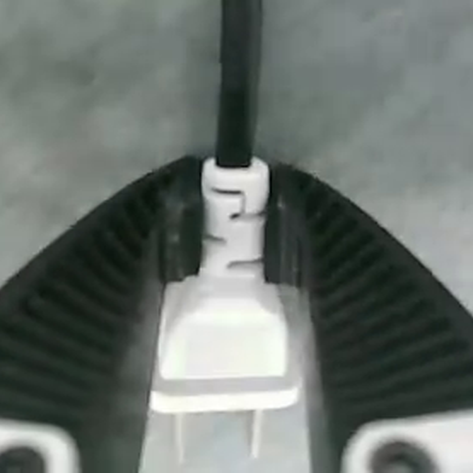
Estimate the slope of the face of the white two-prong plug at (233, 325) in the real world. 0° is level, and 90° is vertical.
14 degrees
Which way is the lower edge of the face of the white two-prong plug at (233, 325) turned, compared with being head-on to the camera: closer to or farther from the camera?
farther
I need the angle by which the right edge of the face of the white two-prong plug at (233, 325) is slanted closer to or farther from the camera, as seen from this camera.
6 degrees farther
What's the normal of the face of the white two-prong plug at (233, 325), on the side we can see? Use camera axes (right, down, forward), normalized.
(0.09, 0.44, -0.89)
